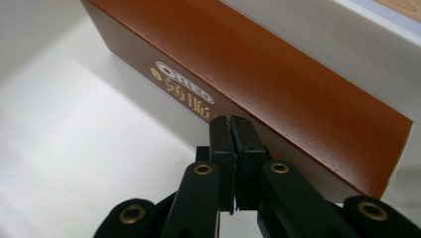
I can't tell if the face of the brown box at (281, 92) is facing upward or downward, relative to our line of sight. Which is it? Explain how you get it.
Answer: Normal (right, down, forward): (0.03, -0.35, -0.94)
Result: Up.
